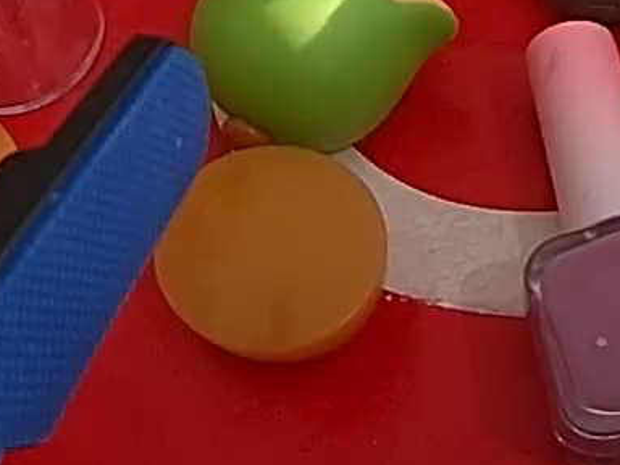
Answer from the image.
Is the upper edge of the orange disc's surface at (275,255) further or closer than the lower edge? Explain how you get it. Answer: Normal (right, down, forward): x=-0.20, y=-0.42, z=-0.89
Result: Further.
